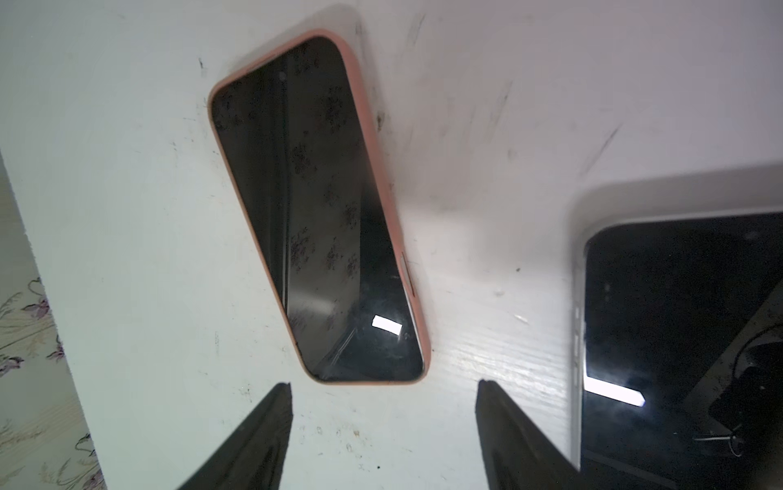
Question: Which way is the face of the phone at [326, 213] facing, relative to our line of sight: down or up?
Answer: Down

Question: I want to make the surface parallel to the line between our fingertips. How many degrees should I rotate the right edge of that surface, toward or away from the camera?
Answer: Turn it 17 deg away from the camera

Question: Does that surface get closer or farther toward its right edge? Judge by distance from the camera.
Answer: Closer

